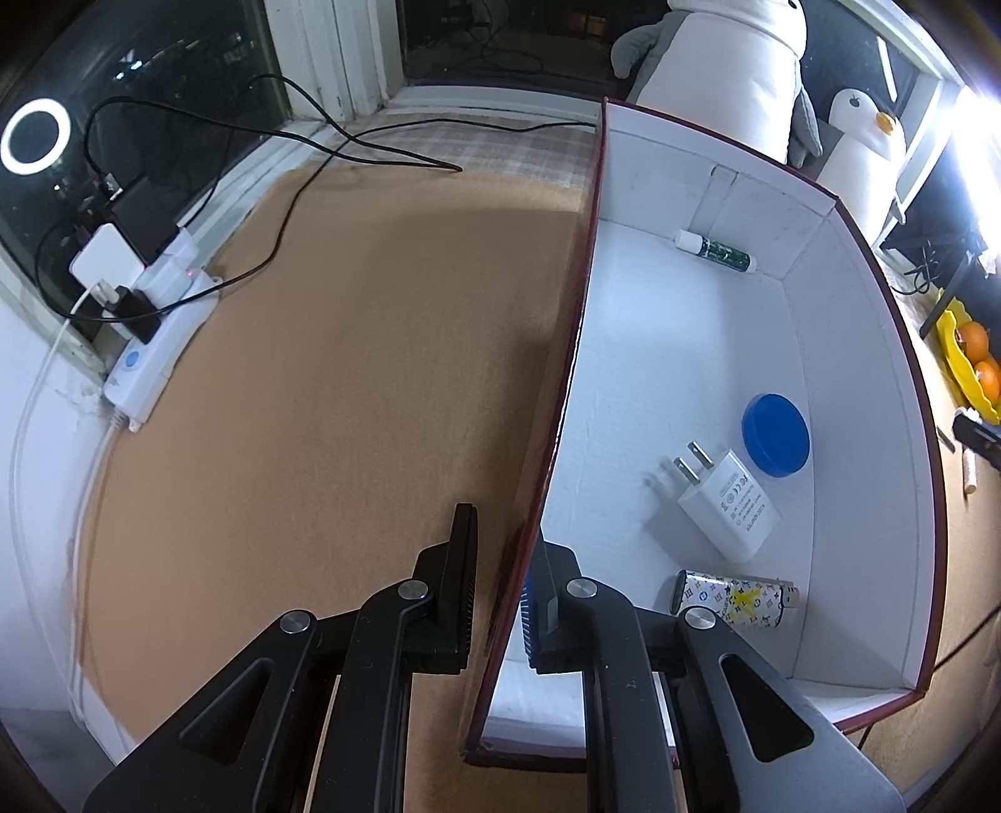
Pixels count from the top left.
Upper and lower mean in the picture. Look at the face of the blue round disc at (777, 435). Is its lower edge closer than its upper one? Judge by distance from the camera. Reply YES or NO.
YES
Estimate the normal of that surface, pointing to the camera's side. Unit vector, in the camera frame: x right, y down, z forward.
(0.00, -0.41, -0.91)
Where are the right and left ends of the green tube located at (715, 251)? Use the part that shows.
(755, 268) and (673, 237)
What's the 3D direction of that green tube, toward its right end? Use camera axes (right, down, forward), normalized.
(0.97, 0.23, -0.09)
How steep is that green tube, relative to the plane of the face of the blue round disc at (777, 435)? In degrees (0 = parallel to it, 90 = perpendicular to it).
1 degree
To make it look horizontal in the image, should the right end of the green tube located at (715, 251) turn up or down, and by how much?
turn it up by 21 degrees
